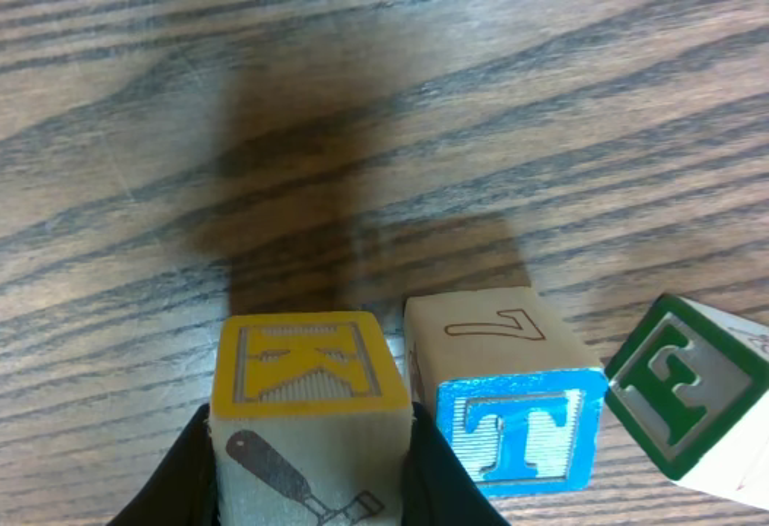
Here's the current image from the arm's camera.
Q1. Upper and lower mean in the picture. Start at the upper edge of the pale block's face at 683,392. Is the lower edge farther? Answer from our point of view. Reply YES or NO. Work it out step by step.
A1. Normal (right, down, forward): (-0.90, -0.32, -0.31)
Result: NO

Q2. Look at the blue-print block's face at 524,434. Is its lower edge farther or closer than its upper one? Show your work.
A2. Normal (right, down, forward): (0.17, 0.36, -0.92)
Result: Farther

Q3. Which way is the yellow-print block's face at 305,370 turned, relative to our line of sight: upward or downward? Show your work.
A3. Normal (right, down, forward): (0.05, -0.90, -0.44)
Result: Upward

